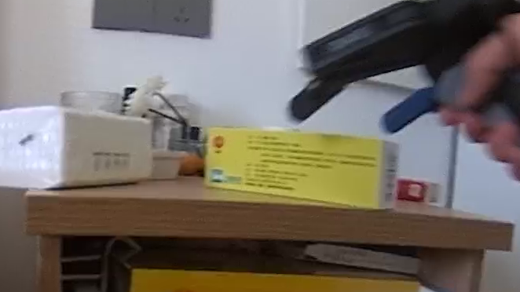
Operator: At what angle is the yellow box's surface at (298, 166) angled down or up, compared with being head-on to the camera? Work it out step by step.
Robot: Normal (right, down, forward): (-0.55, -0.05, -0.84)
Result: 2° up.
